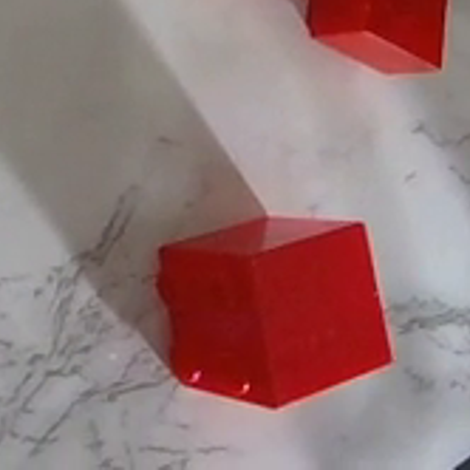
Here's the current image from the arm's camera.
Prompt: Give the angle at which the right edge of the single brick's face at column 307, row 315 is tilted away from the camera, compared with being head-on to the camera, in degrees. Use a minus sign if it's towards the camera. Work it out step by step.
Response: Normal (right, down, forward): x=0.65, y=0.01, z=-0.76
Result: 44

